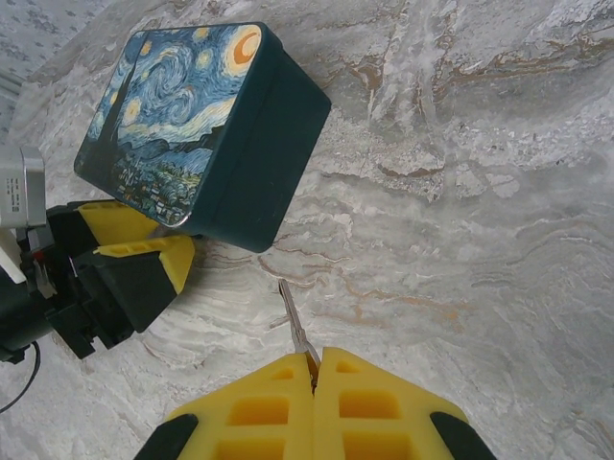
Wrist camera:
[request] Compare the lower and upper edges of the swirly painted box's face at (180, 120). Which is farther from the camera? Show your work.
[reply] Normal (right, down, forward): x=-0.54, y=-0.25, z=-0.80
Result: upper
